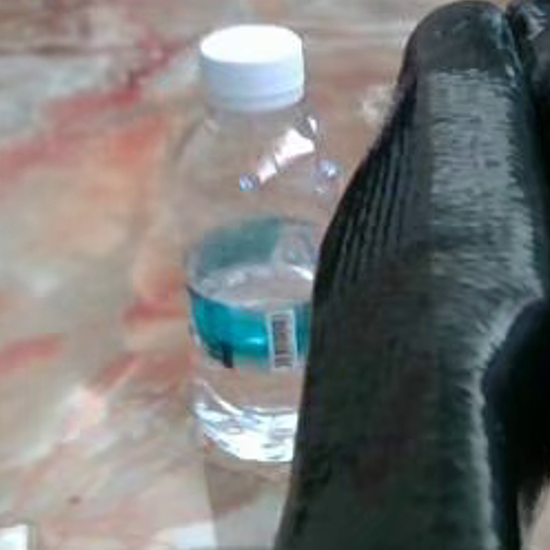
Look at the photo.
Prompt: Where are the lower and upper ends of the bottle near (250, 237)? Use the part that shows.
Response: (244, 462) and (256, 25)

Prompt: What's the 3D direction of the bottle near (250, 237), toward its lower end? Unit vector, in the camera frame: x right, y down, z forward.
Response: [-0.02, 0.91, 0.40]

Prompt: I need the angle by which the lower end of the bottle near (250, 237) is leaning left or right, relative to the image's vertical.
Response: left by 2°

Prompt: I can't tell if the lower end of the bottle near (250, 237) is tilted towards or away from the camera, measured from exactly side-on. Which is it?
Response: away

